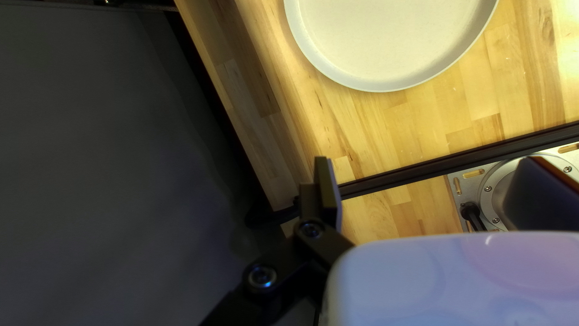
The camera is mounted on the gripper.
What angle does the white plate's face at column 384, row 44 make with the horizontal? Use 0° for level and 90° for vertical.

1 degree

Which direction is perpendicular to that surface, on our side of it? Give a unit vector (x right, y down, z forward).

(-0.20, 0.42, -0.89)

